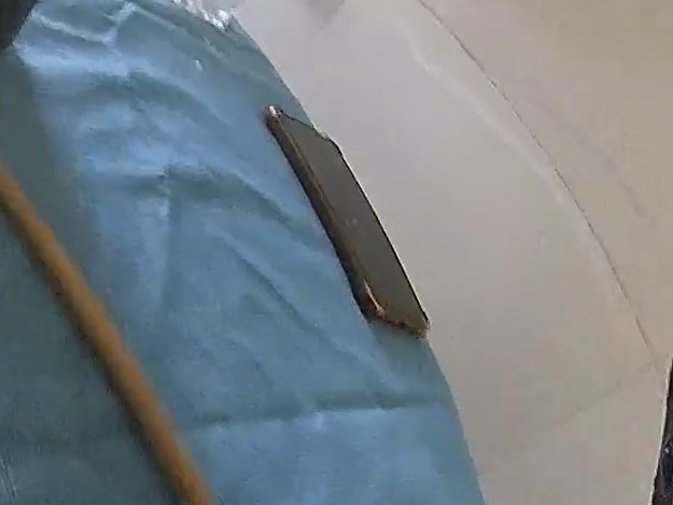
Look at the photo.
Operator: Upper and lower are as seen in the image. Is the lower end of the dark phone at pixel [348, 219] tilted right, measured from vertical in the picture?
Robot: yes
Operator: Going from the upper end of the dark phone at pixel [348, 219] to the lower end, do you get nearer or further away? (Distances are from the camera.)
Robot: nearer
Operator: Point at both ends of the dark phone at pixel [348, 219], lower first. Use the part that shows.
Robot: [407, 344] and [278, 101]
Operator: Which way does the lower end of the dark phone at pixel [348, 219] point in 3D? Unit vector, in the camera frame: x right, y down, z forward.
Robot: x=0.40, y=0.80, z=-0.44
